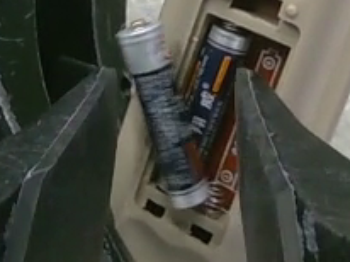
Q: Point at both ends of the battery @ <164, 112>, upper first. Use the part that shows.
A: <137, 20> and <192, 207>
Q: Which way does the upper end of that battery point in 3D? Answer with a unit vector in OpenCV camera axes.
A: x=-0.28, y=-0.95, z=-0.16
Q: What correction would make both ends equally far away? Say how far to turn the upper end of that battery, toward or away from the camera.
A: turn it away from the camera by 8 degrees
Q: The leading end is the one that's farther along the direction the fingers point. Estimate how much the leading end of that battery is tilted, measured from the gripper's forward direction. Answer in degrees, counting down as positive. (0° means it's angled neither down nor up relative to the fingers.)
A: -40
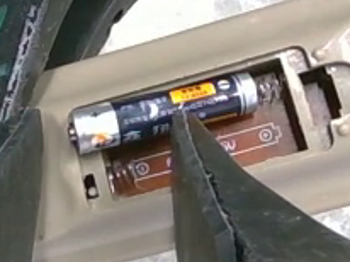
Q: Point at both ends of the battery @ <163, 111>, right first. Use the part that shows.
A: <257, 85> and <69, 137>
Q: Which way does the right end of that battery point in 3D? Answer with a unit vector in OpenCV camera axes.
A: x=0.96, y=-0.27, z=0.02
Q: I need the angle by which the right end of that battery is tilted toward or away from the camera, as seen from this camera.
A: 0 degrees
